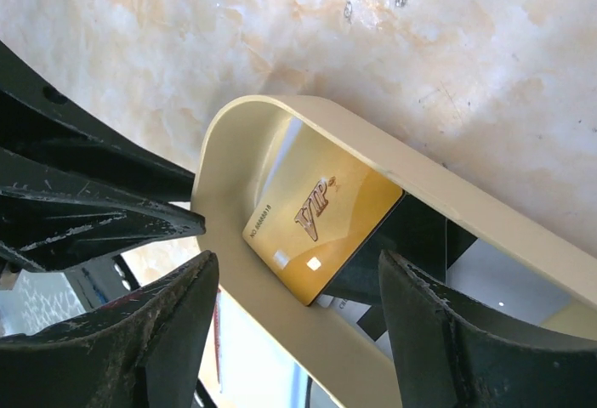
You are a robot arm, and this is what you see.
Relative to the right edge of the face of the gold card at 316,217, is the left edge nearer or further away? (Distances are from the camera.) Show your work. Normal (right, down, forward): (-0.57, 0.22, -0.79)
Result: further away
